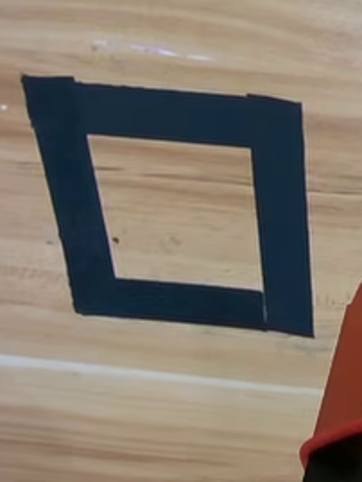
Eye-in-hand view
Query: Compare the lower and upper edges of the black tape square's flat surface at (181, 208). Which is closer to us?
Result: Upper.
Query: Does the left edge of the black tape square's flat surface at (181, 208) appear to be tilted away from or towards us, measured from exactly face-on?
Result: Away.
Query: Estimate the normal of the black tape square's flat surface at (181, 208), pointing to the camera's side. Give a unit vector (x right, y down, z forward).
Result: x=-0.45, y=0.49, z=-0.75
